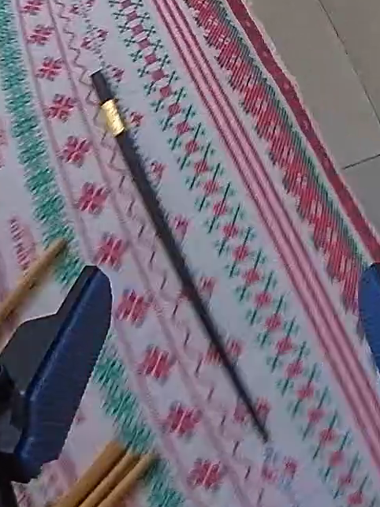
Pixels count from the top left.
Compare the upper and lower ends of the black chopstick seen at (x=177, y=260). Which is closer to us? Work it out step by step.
Ends: upper (x=96, y=71); lower (x=269, y=442)
Axis, lower to upper (right, down, forward): [-0.41, -0.88, 0.23]
Result: Lower.
